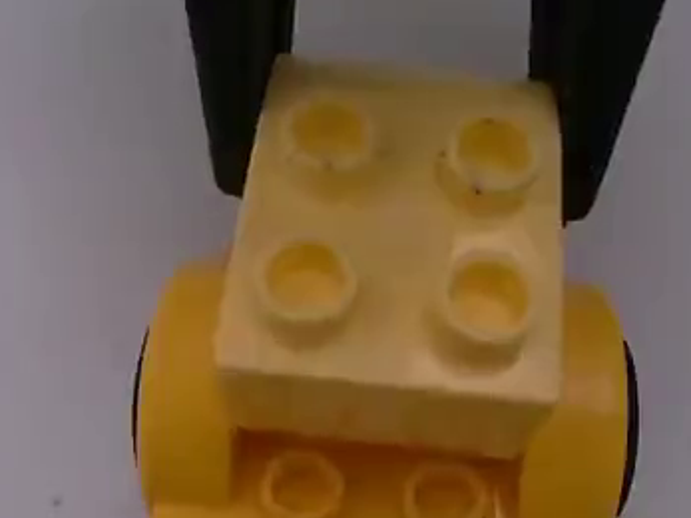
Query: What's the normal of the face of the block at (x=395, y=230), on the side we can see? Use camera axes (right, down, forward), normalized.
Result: x=0.00, y=-0.50, z=-0.87
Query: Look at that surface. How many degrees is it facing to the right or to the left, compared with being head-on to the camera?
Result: 4 degrees right
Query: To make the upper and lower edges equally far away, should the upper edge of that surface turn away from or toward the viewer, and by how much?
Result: Turn it 32 degrees toward the viewer
